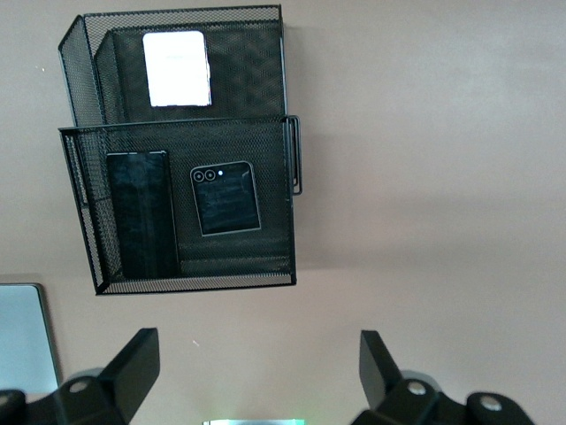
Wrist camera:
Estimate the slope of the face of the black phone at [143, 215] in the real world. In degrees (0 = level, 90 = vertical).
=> 1 deg
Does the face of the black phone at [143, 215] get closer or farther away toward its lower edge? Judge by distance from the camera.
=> farther away
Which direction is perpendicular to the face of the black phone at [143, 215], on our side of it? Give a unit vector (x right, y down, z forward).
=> (0.01, 0.26, -0.97)
